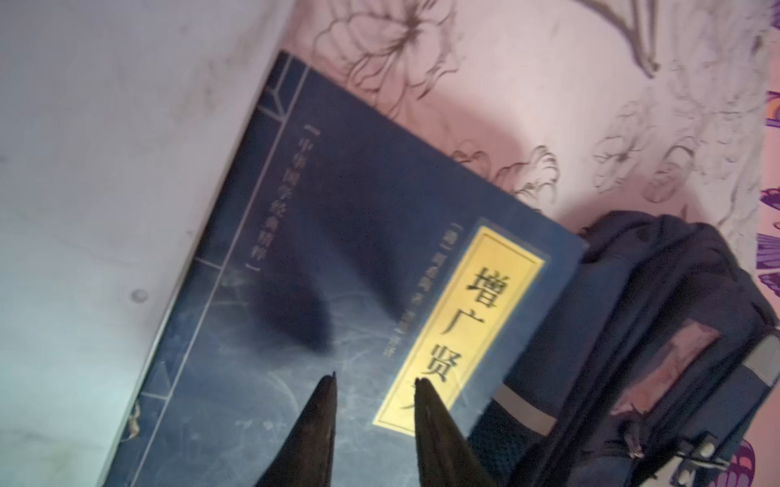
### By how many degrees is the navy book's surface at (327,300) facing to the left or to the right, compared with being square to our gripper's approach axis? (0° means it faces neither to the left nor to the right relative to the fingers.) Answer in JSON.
{"direction": "right", "degrees": 9}

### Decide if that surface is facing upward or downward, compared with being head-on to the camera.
down

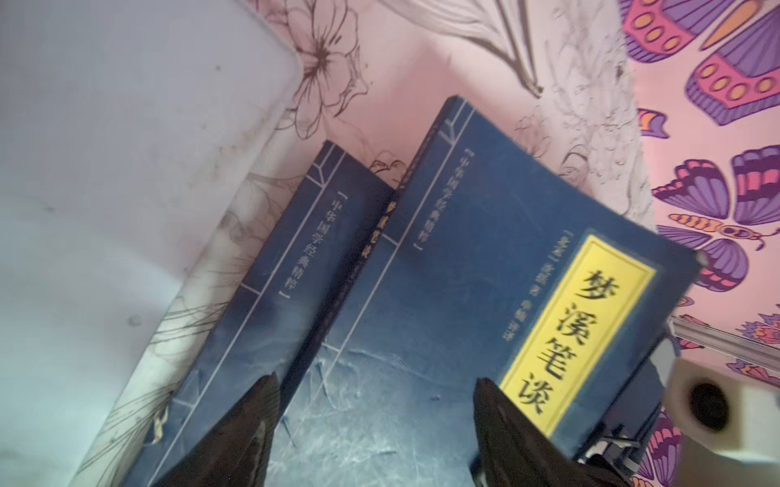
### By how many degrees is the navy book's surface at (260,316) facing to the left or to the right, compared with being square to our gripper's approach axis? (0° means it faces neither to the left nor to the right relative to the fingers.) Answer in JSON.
{"direction": "right", "degrees": 17}

